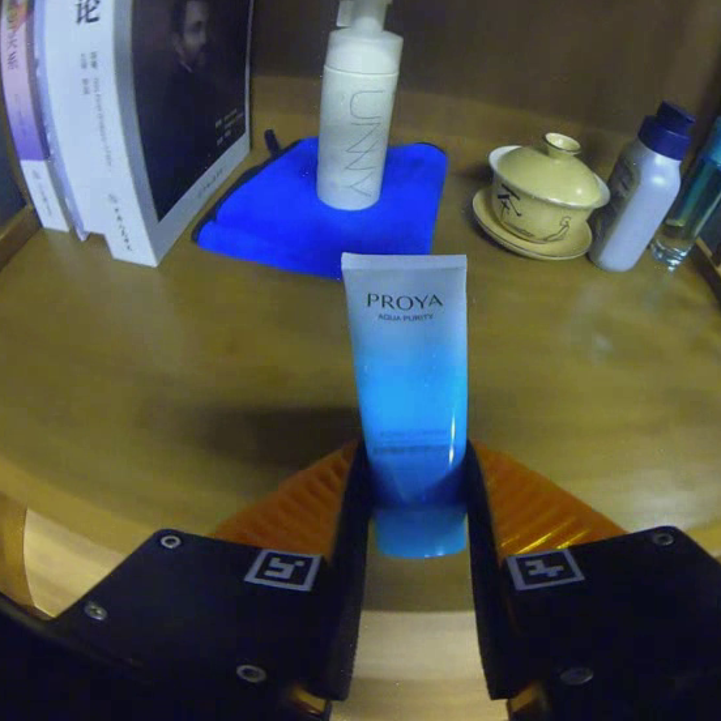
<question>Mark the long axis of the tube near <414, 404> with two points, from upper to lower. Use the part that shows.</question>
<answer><404, 250> and <426, 556></answer>
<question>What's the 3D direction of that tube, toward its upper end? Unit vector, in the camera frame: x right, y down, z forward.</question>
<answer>[-0.08, -0.96, -0.28]</answer>
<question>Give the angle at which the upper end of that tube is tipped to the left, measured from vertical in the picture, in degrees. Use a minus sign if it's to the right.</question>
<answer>4</answer>
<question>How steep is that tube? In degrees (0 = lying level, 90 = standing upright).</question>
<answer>47°</answer>
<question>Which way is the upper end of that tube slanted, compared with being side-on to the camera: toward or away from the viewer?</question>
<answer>toward the viewer</answer>
